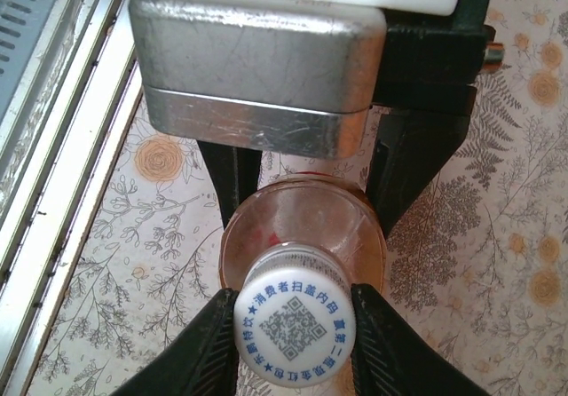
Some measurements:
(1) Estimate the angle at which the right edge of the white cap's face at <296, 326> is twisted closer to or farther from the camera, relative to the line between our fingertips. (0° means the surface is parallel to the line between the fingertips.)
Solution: Closer to the camera by 4°.
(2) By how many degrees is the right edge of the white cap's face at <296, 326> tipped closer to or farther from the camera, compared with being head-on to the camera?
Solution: Closer to the camera by 3°.
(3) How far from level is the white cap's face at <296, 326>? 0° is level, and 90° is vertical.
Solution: 20°.
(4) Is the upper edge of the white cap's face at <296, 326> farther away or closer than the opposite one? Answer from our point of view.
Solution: Closer.
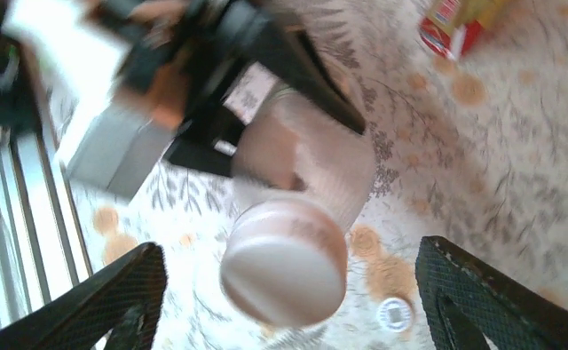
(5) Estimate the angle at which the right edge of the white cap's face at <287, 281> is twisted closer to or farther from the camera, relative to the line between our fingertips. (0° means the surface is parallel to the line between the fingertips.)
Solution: Closer to the camera by 8°.
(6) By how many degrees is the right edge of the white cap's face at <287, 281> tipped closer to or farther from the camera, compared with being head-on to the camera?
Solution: Closer to the camera by 11°.
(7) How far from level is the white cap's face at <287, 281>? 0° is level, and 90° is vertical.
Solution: 41°.
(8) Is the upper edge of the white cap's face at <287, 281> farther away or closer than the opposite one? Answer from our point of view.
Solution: Closer.
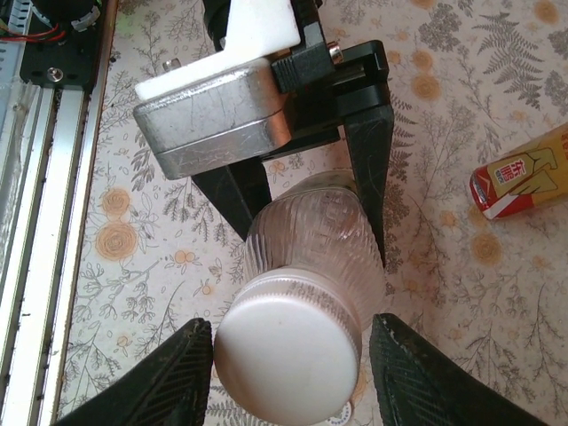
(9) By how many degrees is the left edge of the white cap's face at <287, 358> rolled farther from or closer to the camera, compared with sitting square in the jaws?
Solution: Farther from the camera by 10°.
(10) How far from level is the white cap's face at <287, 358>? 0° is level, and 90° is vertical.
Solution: 33°.
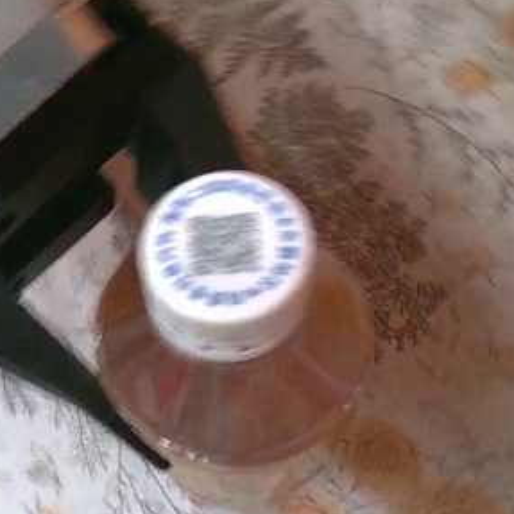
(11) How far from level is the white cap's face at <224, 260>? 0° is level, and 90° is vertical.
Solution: 3°.
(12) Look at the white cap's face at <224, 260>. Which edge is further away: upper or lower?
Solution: The upper edge.
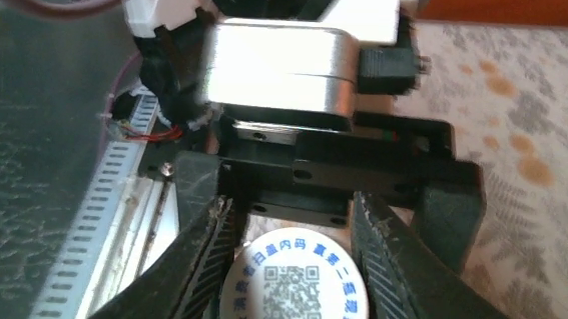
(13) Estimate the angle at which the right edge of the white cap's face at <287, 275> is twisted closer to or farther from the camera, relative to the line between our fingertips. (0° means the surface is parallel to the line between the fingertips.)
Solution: Closer to the camera by 1°.
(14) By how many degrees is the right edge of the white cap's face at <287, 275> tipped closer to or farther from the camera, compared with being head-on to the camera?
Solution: Closer to the camera by 2°.
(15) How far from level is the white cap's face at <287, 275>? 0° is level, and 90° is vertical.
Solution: 18°.
